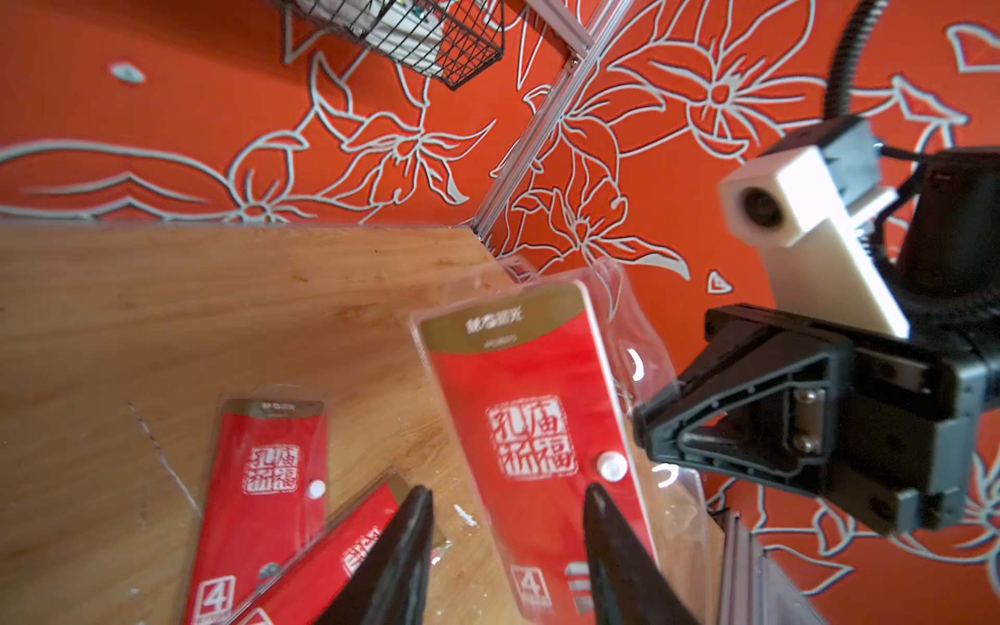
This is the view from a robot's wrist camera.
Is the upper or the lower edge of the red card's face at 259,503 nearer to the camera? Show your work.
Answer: Normal (right, down, forward): [0.52, -0.68, -0.51]
Result: The lower edge.
